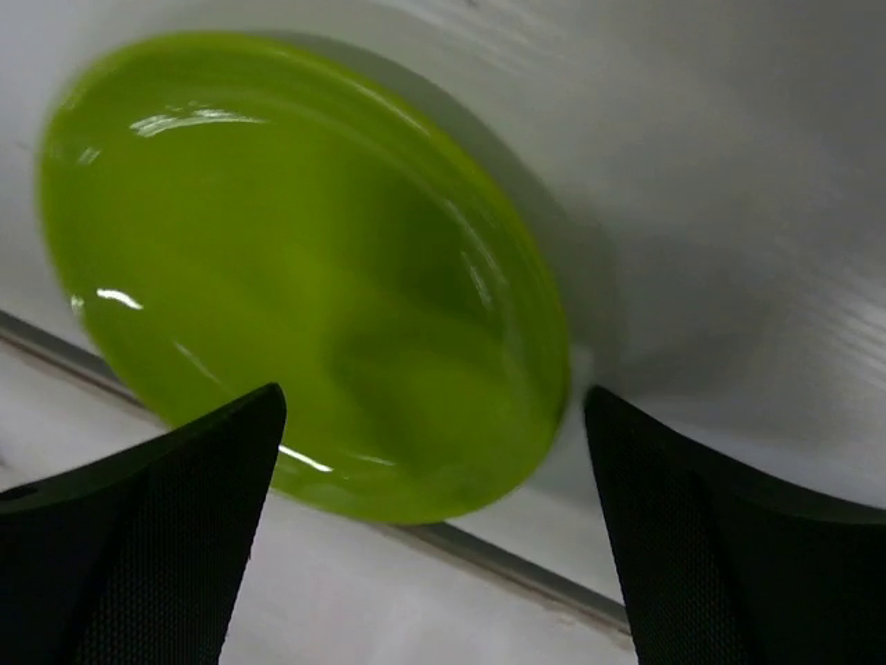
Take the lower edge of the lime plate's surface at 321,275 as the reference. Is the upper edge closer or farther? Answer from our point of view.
closer

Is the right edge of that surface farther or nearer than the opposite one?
nearer

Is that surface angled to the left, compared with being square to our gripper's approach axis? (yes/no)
yes

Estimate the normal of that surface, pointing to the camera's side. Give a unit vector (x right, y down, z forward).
(-0.31, 0.57, -0.76)

